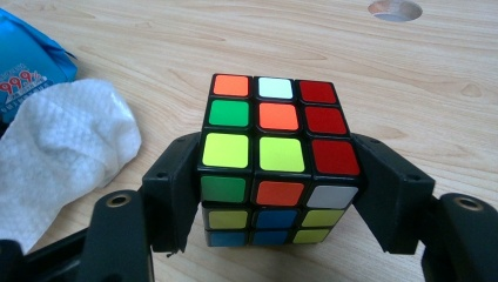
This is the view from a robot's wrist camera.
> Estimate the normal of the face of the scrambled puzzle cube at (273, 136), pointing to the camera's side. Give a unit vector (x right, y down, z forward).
[0.08, -0.65, -0.75]
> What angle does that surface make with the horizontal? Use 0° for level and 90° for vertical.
10°
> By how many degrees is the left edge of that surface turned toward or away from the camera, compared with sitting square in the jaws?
toward by 4°
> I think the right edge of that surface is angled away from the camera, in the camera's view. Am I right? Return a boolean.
true
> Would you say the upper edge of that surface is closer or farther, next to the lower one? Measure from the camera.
farther
